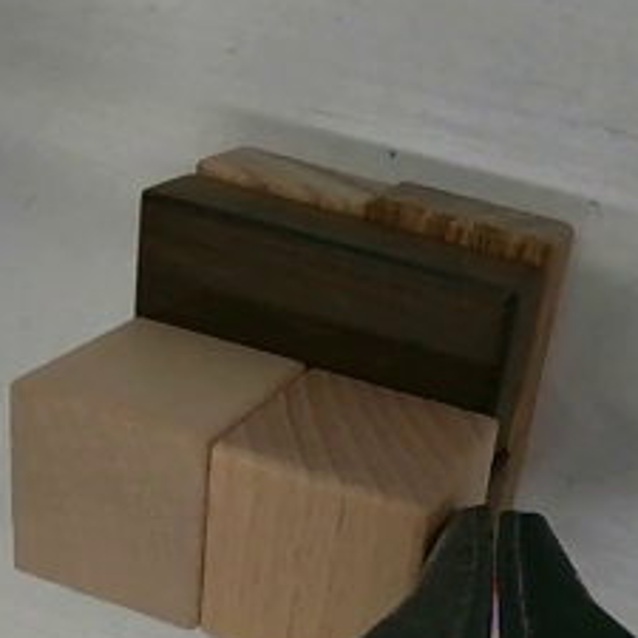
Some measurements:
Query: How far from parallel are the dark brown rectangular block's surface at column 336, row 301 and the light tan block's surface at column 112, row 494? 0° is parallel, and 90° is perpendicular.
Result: 4°.
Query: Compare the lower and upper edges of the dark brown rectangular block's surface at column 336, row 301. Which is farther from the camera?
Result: The lower edge.
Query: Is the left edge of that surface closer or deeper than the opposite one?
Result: Deeper.
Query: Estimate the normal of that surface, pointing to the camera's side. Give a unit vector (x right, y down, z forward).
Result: (-0.42, 0.22, -0.88)
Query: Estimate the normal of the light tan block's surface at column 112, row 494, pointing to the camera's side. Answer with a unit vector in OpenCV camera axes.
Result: (-0.46, 0.26, -0.85)
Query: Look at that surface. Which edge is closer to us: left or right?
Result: The right edge.
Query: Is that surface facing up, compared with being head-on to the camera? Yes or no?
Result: No.
